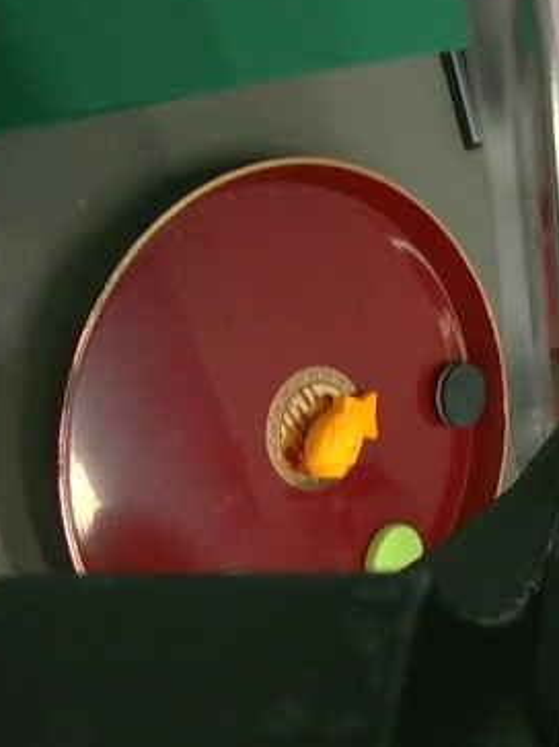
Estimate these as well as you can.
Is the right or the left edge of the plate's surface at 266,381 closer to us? Left
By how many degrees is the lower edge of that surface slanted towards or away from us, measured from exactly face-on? 1 degree away
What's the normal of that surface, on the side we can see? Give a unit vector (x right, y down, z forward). (0.61, 0.01, -0.79)
